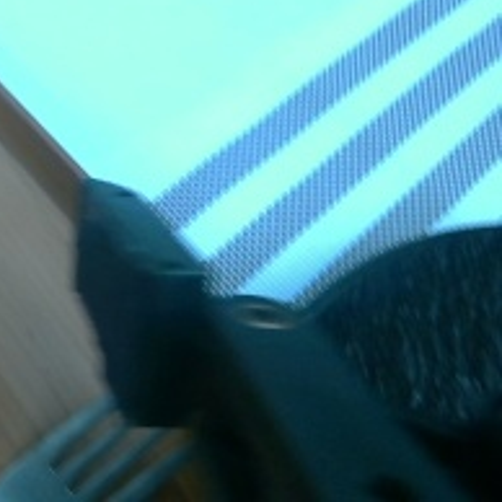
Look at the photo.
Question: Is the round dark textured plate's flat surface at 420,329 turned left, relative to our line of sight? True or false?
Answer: False.

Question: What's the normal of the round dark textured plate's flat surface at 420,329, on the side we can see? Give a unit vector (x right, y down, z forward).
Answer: x=0.63, y=-0.05, z=-0.78

